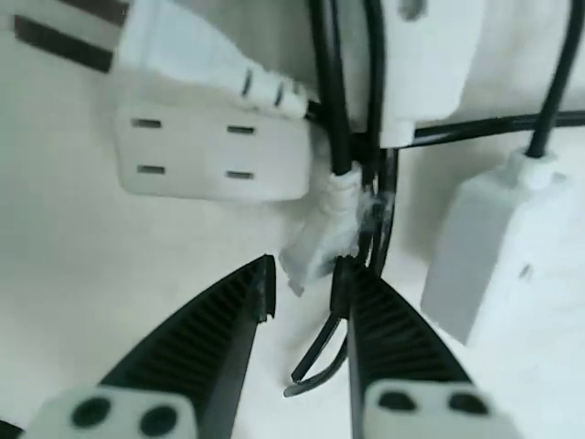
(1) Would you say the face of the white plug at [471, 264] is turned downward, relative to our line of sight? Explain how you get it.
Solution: Normal (right, down, forward): (-0.64, 0.34, -0.69)
Result: yes
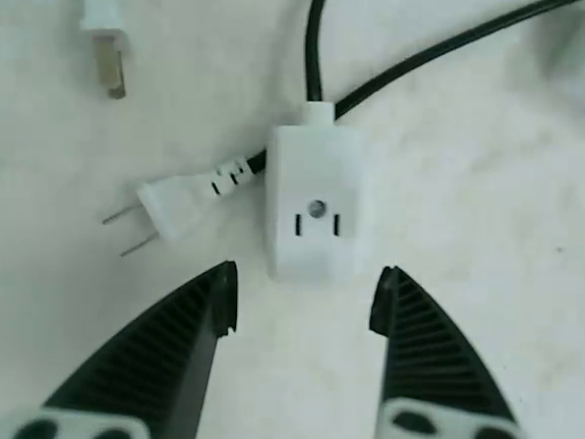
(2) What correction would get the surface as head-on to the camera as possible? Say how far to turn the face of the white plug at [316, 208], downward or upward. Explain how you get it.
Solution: Normal (right, down, forward): (0.05, 0.09, -1.00)
Result: turn it 4° up
